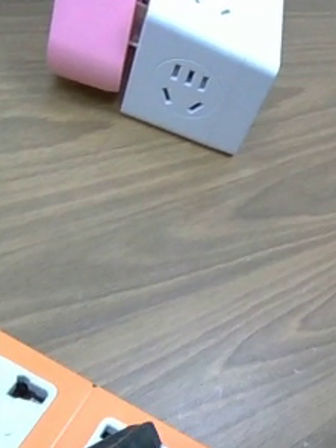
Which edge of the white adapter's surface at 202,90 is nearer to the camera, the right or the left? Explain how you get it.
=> Normal (right, down, forward): [-0.14, 0.74, -0.66]
Result: The right edge
